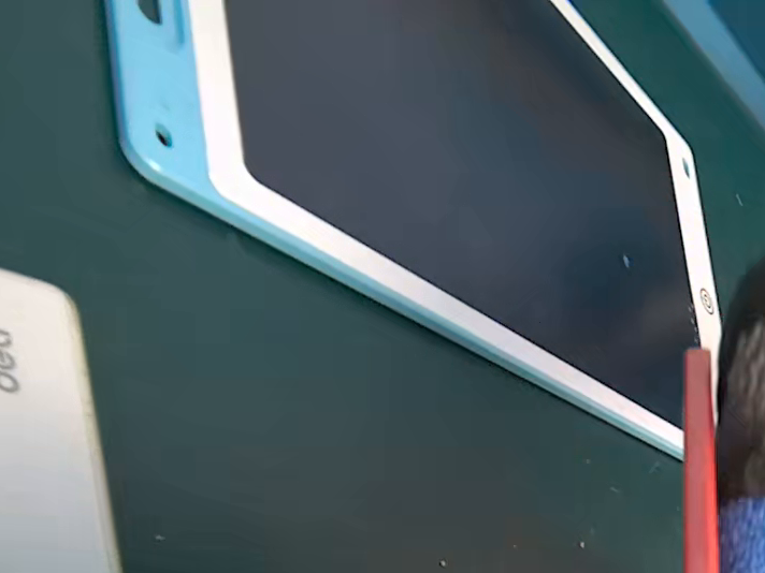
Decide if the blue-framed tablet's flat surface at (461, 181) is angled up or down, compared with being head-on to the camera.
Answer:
Up.
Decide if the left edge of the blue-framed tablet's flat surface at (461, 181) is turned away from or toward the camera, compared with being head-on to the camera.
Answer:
Toward.
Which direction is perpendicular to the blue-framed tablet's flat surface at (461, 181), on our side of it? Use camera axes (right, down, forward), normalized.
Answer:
[0.60, -0.46, -0.65]
